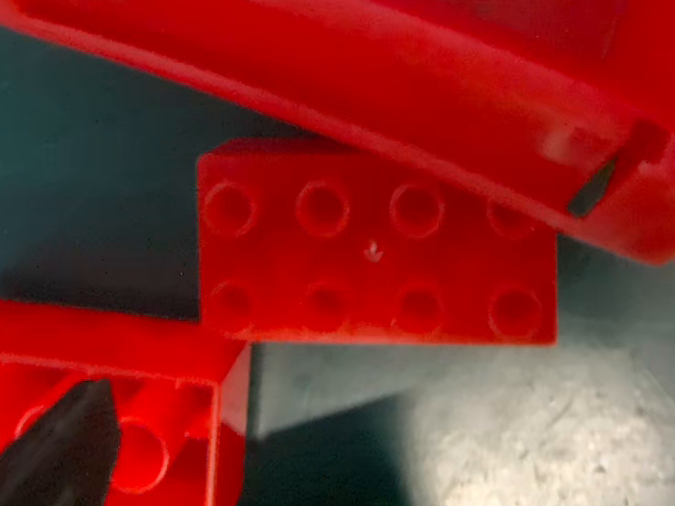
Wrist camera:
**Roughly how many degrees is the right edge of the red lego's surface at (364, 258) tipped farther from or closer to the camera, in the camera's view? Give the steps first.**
Normal (right, down, forward): [-0.14, 0.26, -0.96]
Result: closer by 6 degrees

